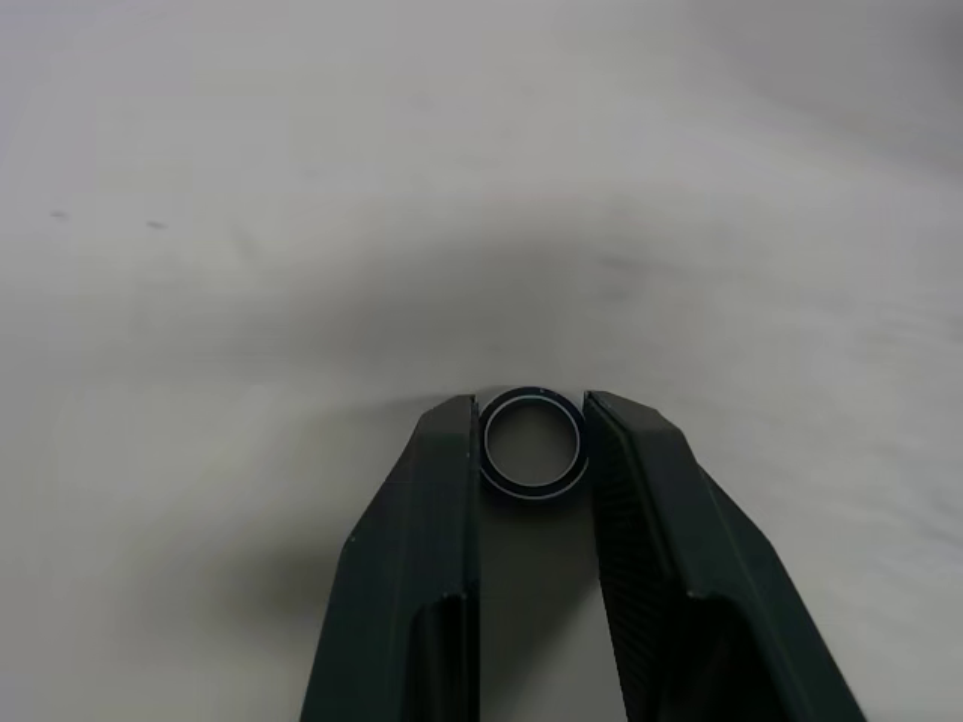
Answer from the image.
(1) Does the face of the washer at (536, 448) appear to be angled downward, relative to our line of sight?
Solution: No.
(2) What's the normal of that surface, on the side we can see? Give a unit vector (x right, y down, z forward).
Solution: x=-0.05, y=-0.56, z=-0.83
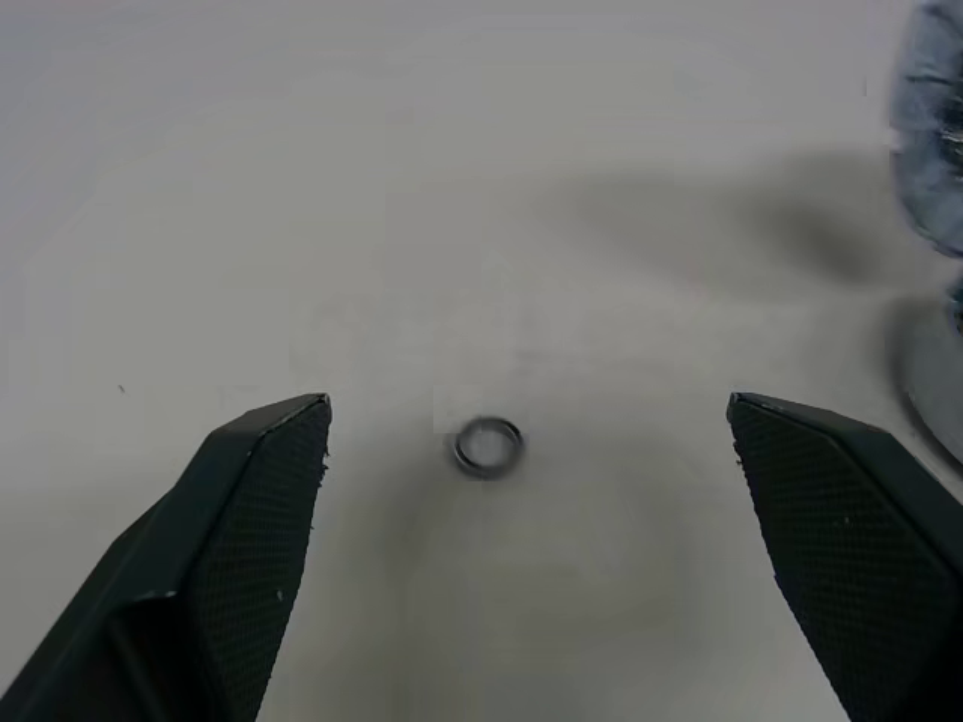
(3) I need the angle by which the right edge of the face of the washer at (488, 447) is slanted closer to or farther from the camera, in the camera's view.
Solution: 2 degrees closer to the camera.
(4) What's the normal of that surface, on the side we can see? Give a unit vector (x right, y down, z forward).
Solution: x=-0.03, y=-0.69, z=-0.72
